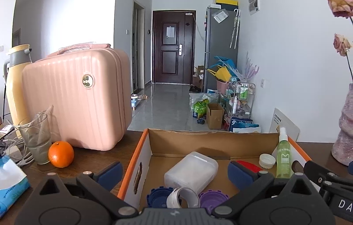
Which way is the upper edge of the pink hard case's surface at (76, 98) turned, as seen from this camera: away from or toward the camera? toward the camera
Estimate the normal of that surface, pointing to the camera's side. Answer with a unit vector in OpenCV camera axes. [-0.04, 0.39, -0.92]
